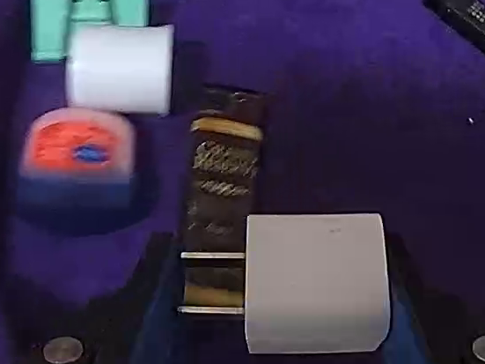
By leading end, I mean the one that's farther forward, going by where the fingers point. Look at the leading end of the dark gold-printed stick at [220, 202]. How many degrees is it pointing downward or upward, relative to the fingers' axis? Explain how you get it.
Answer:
Ends: upper [231, 88]; lower [211, 315]
Axis, lower to upper (right, down, forward): x=0.06, y=-0.89, z=0.45
Fingers: x=0.05, y=-0.39, z=0.92
Result: Up by 40°.
